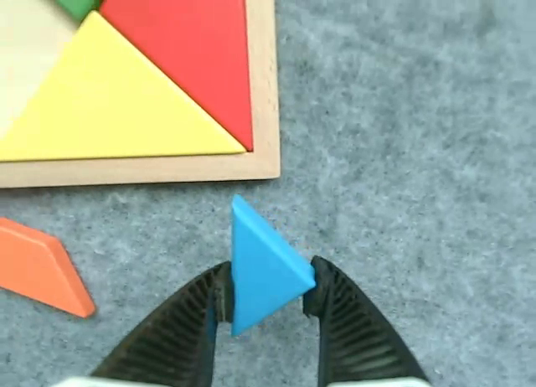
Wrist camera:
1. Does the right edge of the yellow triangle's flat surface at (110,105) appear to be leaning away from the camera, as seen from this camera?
No.
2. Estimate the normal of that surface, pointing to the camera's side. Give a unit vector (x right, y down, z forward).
[-0.10, 0.20, -0.97]
